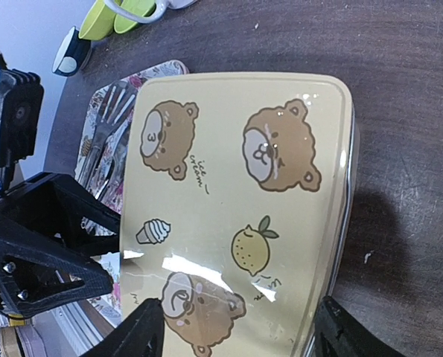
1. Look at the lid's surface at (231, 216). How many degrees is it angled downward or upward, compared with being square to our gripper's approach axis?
28 deg up.
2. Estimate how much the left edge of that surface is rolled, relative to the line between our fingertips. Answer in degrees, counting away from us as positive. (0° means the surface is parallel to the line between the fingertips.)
25
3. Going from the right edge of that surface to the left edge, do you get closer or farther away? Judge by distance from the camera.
Farther away.
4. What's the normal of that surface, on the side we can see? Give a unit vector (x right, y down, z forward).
(-0.47, -0.05, -0.88)
